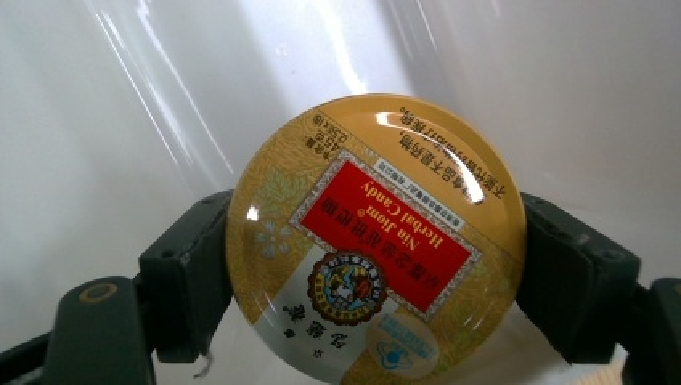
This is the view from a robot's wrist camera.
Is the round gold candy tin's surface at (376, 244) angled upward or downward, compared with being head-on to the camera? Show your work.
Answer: Normal (right, down, forward): (0.01, 0.12, -0.99)
Result: down
